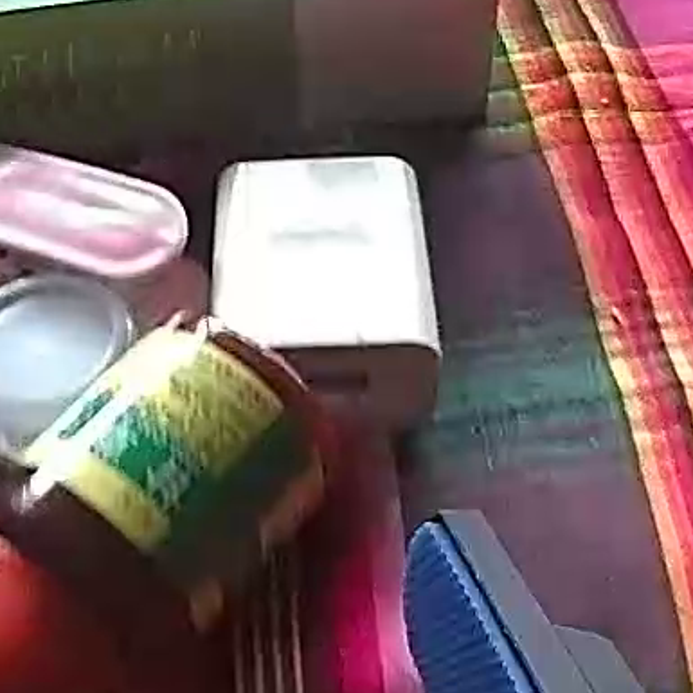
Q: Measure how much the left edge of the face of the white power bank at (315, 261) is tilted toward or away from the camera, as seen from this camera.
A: 1 degree away from the camera
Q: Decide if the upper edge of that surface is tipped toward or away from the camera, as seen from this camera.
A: away from the camera
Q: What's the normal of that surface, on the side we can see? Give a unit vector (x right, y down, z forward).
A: [0.01, -0.63, -0.77]
